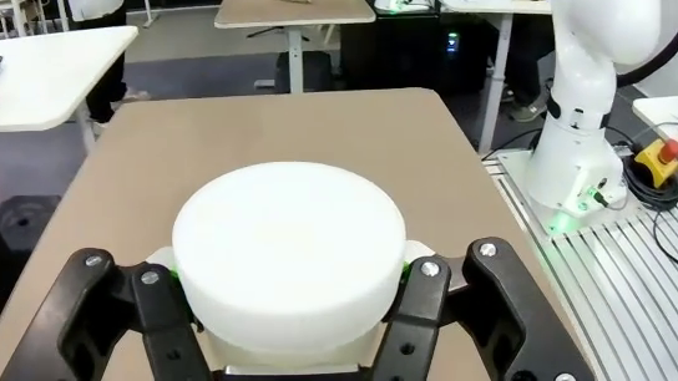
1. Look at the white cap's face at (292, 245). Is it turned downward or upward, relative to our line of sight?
upward
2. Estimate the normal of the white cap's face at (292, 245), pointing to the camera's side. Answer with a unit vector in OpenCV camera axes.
x=0.01, y=-0.76, z=-0.65
